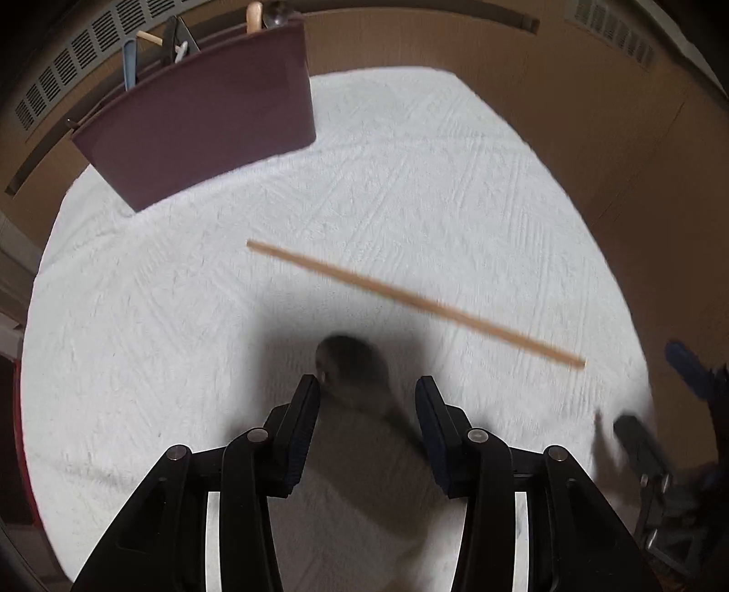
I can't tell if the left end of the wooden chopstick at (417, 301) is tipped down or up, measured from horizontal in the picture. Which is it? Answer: up
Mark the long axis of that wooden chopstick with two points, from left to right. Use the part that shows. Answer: (246, 243) and (584, 366)
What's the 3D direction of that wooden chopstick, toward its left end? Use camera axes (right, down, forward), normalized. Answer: x=-0.93, y=-0.33, z=0.17
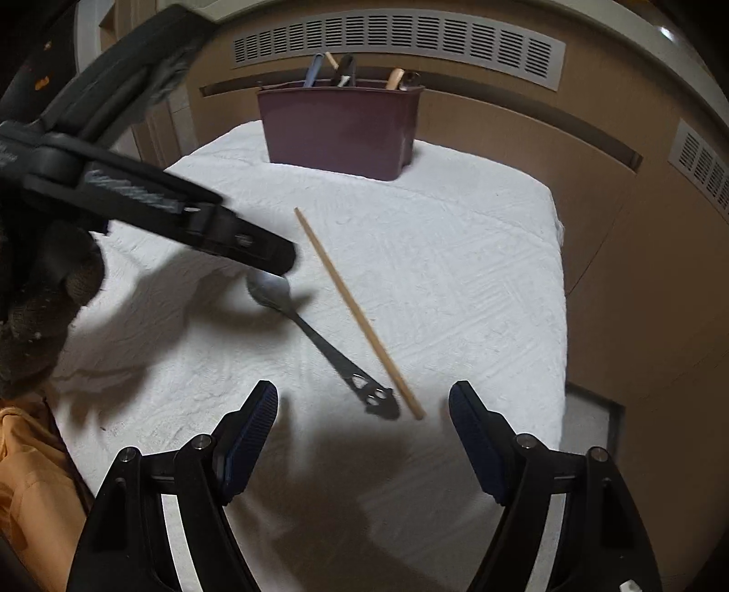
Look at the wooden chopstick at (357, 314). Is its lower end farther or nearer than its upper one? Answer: nearer
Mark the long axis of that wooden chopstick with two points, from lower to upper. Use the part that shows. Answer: (421, 419) and (294, 208)
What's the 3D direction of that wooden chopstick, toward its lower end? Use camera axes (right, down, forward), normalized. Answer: x=0.45, y=0.68, z=-0.58
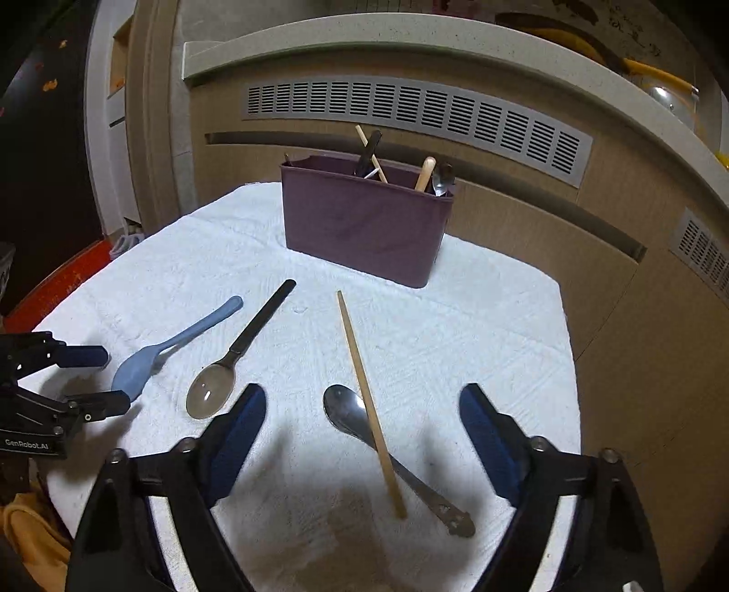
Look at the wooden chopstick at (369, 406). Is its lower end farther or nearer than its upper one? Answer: nearer
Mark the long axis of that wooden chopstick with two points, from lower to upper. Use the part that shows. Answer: (402, 519) and (338, 290)
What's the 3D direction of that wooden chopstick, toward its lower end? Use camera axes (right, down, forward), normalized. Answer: x=0.23, y=0.63, z=-0.75
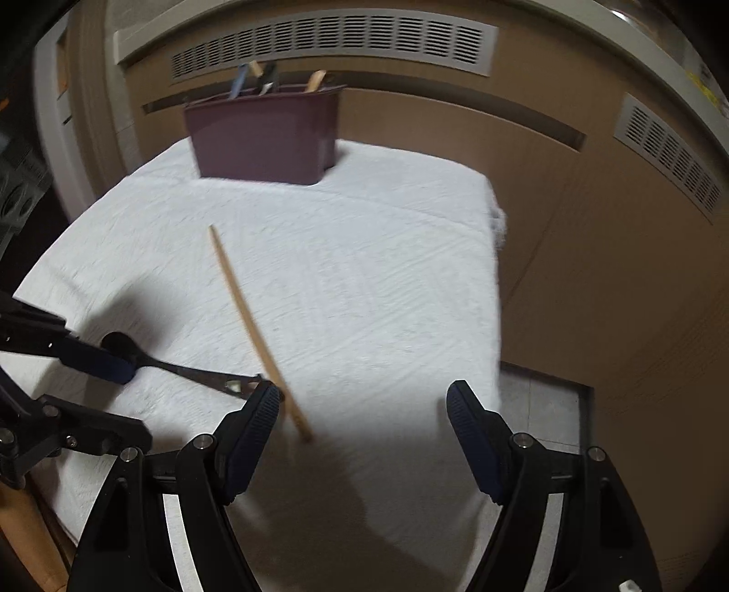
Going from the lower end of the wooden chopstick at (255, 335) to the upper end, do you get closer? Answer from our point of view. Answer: no
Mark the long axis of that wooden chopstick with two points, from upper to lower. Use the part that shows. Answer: (210, 225) and (312, 439)
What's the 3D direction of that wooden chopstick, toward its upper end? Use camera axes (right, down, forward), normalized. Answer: x=-0.56, y=-0.64, z=0.52
